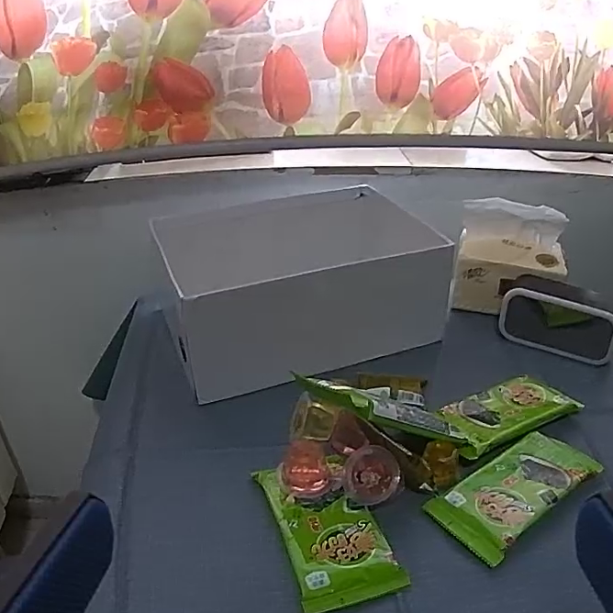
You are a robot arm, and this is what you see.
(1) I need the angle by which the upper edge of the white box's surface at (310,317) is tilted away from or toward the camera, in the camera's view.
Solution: toward the camera by 32°
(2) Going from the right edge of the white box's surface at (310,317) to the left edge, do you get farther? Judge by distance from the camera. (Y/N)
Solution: N
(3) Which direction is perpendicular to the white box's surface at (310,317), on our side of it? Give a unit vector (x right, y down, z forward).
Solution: (0.38, 0.48, -0.79)
